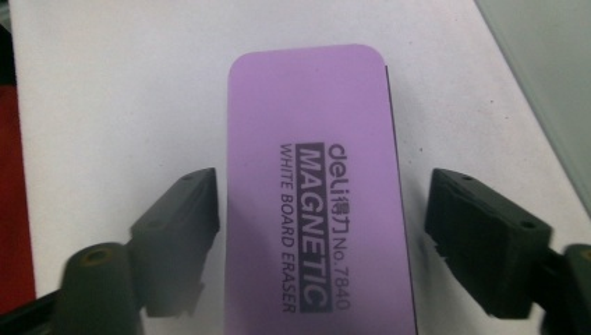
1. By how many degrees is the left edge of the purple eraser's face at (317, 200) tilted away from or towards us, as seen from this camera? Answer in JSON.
{"direction": "away", "degrees": 1}
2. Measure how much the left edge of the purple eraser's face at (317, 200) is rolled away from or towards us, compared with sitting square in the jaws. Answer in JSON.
{"direction": "away", "degrees": 6}
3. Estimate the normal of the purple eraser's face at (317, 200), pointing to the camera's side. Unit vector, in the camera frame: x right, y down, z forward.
x=-0.09, y=-0.23, z=-0.97
